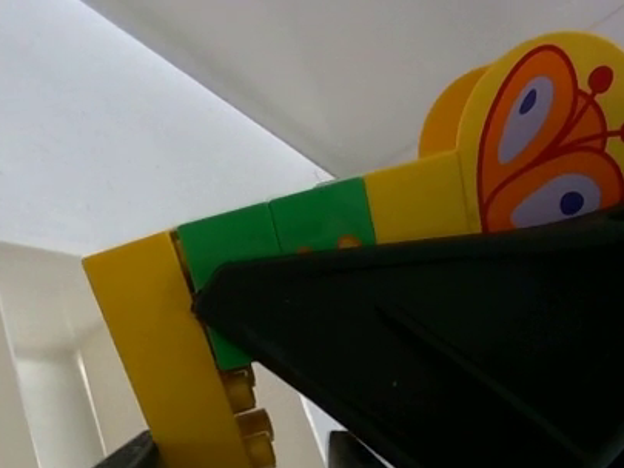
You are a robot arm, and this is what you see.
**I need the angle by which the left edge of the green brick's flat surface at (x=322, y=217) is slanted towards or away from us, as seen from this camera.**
Towards us by 2 deg.

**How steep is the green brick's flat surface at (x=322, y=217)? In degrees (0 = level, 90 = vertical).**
69 deg.

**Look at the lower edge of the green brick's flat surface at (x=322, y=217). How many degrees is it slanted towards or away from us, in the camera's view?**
Away from us by 2 deg.

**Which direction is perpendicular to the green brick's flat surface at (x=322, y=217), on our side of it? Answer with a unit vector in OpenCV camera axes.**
(0.02, 0.06, -1.00)

